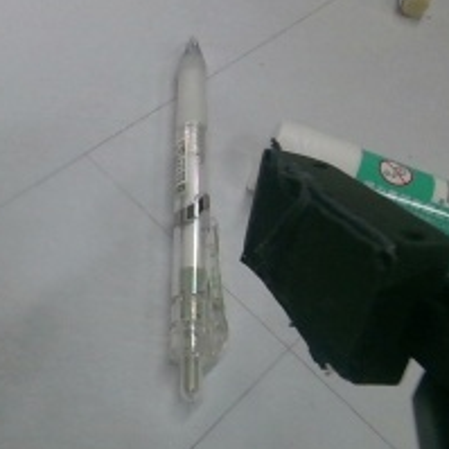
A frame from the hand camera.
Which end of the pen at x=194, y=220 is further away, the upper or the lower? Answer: upper
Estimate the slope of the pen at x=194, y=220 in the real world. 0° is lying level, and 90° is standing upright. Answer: 0°
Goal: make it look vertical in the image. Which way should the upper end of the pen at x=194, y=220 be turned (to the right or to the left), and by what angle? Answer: turn it 2° right
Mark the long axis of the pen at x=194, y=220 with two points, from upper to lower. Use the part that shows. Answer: x=187, y=40 and x=200, y=401
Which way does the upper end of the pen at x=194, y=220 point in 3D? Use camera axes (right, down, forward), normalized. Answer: x=-0.06, y=-0.85, z=0.53
